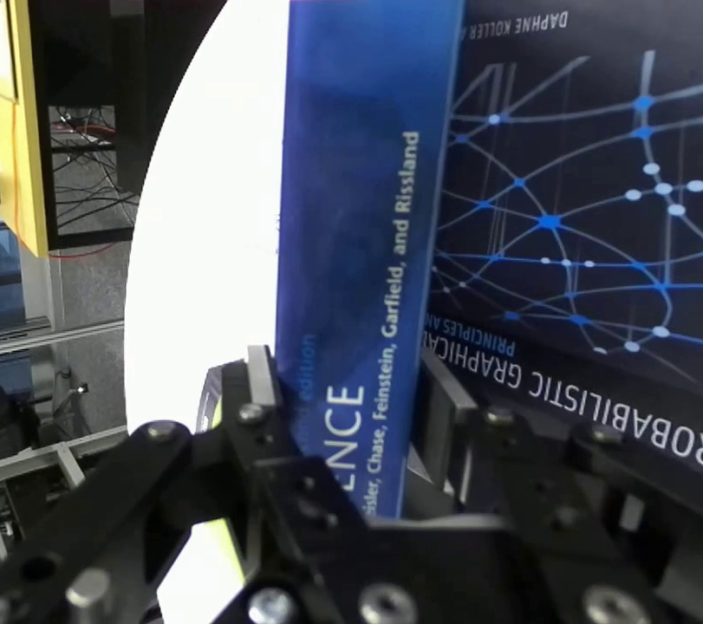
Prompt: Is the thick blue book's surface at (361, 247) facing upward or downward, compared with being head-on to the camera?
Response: Down.

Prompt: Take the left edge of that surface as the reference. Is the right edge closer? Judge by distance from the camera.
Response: No.

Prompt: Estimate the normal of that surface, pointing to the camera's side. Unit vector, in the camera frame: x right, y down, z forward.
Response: [0.14, 0.28, -0.95]

